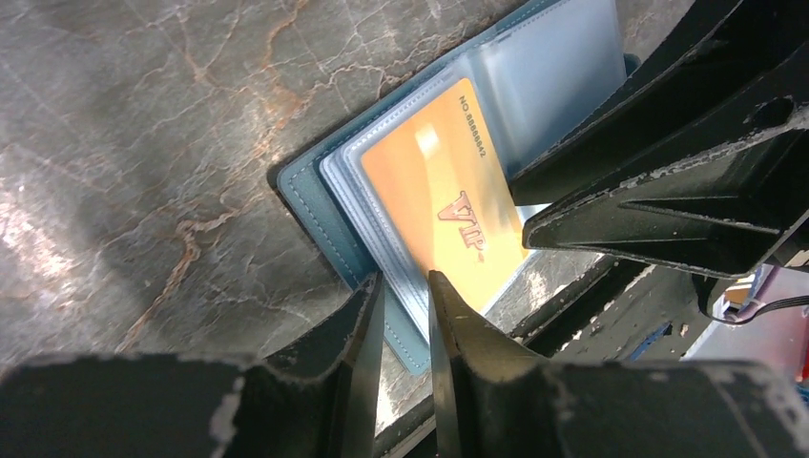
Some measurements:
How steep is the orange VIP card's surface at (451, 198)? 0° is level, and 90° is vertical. 0 deg
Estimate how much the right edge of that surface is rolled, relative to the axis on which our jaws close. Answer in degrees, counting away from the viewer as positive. 34
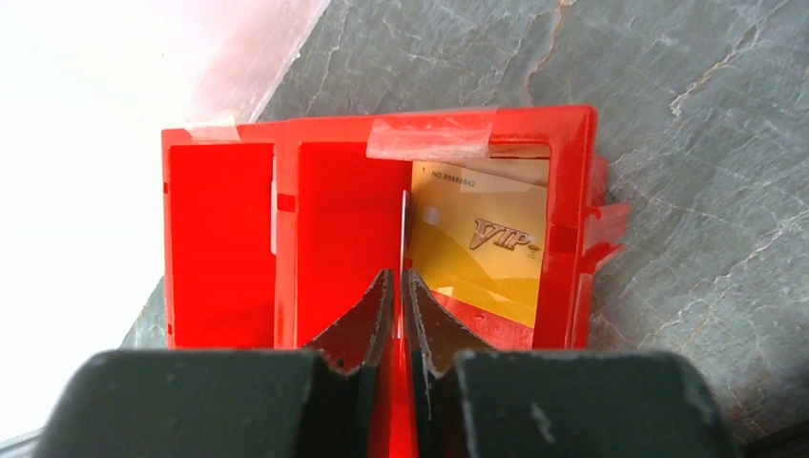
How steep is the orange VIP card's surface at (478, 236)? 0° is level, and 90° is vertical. 1 deg
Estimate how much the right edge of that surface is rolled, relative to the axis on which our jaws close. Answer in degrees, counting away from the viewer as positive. -36
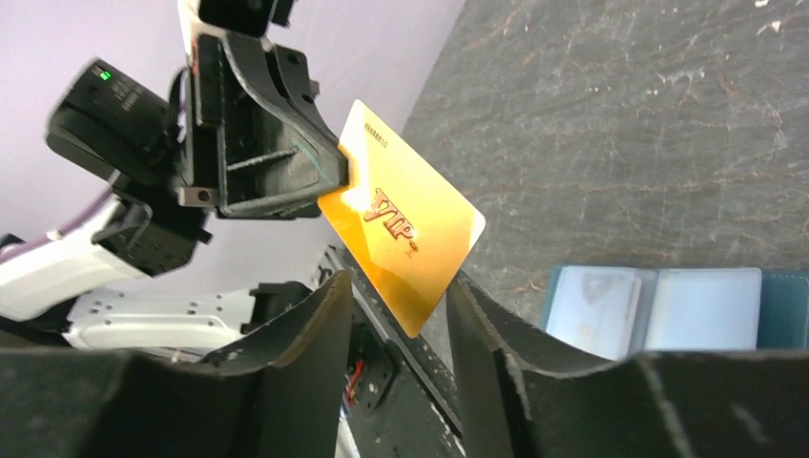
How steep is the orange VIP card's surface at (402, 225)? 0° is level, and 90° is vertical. 25 deg
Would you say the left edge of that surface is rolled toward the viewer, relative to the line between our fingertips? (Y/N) N
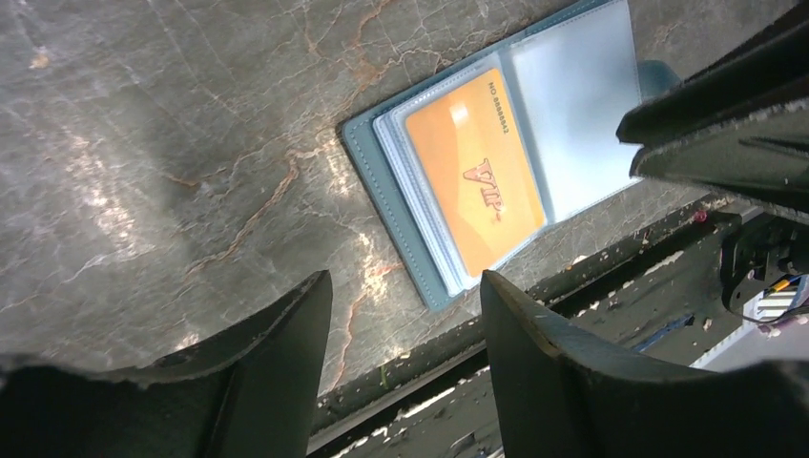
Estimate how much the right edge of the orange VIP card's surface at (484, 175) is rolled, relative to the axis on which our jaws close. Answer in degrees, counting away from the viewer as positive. 27
